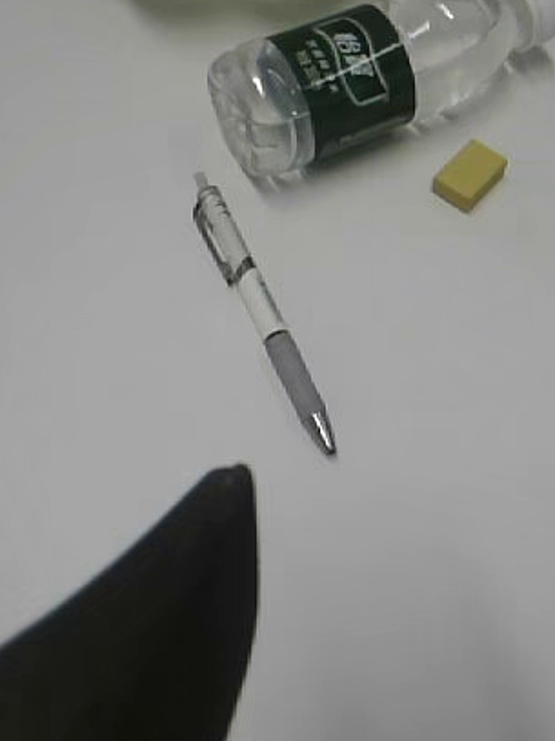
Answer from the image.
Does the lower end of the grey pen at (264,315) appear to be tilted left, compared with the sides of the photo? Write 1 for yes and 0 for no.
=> 0
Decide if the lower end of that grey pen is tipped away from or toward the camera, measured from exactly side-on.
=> Toward
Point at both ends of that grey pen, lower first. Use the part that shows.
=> (334,453) and (193,175)
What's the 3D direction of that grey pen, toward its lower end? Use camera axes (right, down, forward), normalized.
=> x=0.40, y=0.80, z=-0.44
